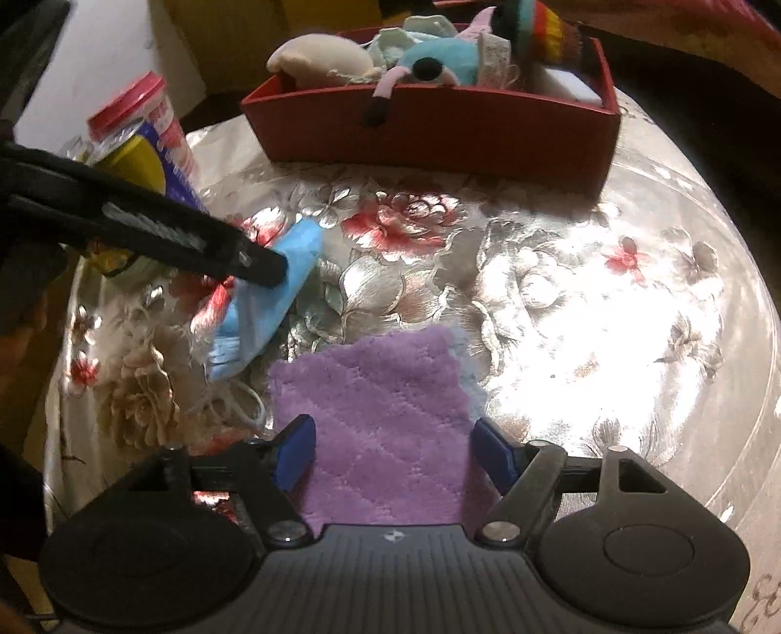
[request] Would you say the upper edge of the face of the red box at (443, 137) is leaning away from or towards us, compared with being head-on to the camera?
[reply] Towards.
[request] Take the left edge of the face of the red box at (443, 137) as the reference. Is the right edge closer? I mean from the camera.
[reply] Yep.
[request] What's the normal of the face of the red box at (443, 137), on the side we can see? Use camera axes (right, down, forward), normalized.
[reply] [-0.36, 0.84, -0.40]
